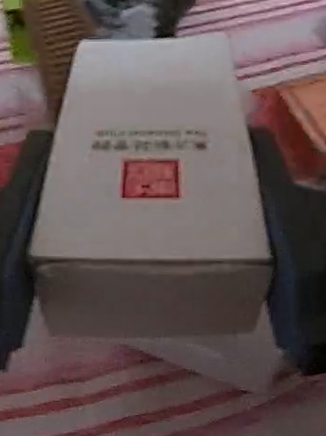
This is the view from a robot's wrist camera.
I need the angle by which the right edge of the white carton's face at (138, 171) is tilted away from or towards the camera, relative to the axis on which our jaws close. 1 deg towards
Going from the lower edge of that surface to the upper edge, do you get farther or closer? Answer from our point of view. farther
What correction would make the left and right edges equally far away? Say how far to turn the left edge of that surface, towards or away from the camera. turn it 2 deg towards the camera
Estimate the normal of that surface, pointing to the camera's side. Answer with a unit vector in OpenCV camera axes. x=0.00, y=-0.67, z=-0.75
